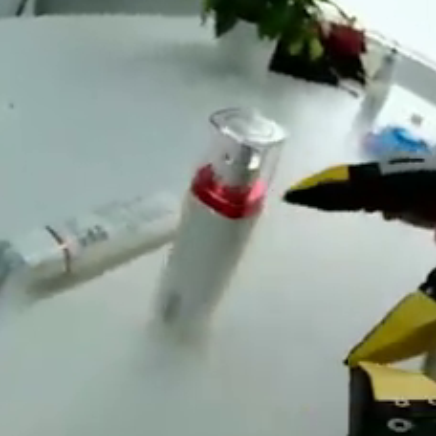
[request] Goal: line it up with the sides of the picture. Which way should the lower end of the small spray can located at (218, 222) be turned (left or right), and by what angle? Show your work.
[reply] Ends: lower (173, 330); upper (258, 112)
Result: turn it right by 21°
